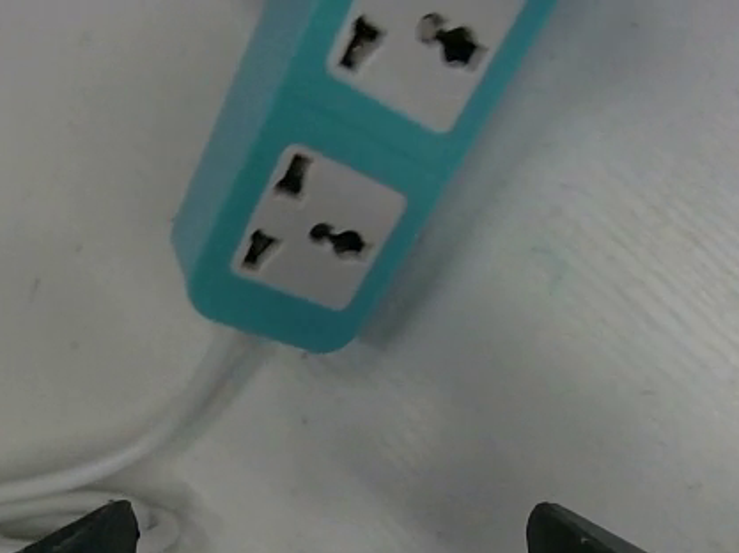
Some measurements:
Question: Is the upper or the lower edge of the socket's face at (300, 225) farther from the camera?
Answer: the lower edge

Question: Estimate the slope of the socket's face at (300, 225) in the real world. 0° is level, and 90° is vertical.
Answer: 47°

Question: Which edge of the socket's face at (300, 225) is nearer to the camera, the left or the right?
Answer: the left edge

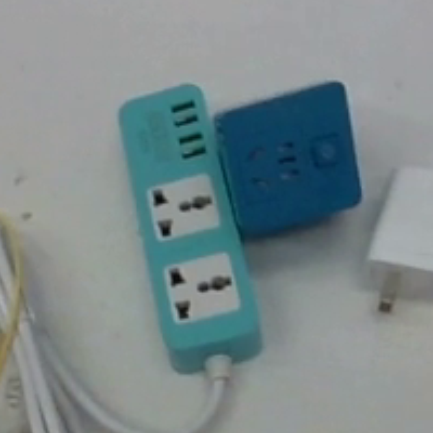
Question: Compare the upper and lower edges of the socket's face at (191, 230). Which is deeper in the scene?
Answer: the upper edge

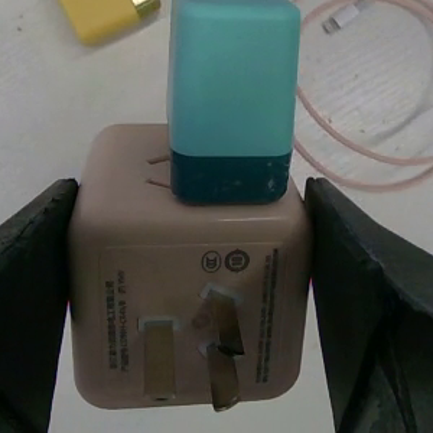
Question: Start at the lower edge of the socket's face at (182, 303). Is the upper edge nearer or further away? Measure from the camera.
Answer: nearer

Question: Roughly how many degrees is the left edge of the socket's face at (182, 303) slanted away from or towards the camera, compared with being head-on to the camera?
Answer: towards the camera by 3°

